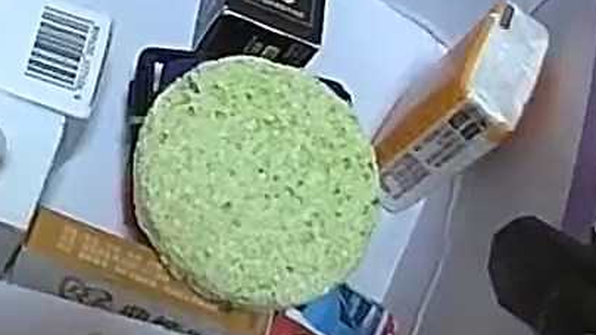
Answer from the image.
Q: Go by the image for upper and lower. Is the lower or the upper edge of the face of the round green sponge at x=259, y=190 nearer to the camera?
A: Lower
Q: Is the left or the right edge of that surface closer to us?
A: Left
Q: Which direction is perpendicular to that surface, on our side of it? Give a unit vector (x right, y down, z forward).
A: x=0.40, y=-0.37, z=-0.84
